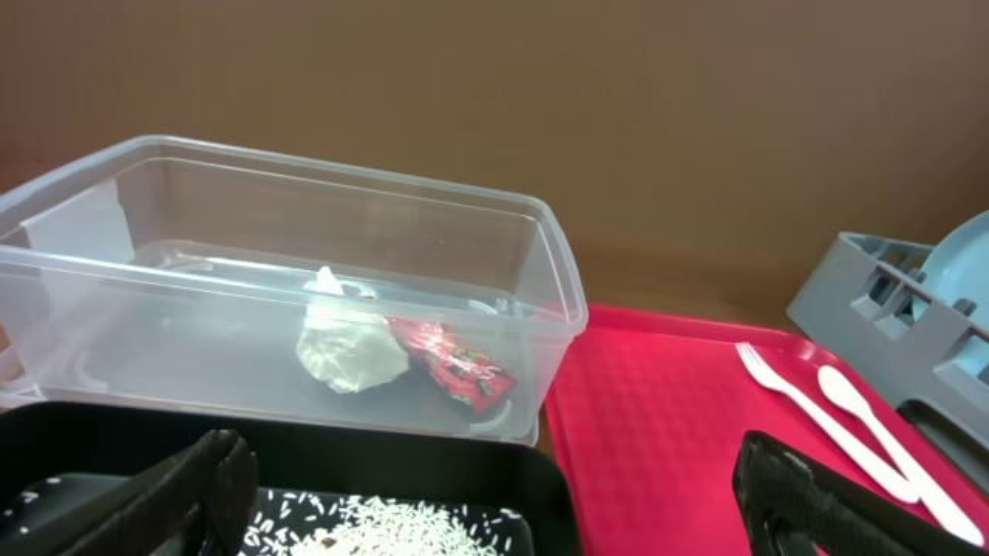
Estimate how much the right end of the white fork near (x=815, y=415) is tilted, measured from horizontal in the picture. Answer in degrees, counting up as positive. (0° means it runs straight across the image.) -40
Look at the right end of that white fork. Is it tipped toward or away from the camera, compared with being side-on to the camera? Toward.
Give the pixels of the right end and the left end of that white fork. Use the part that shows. (x=918, y=500) and (x=734, y=346)
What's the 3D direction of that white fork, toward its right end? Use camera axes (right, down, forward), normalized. x=0.33, y=0.48, z=-0.81
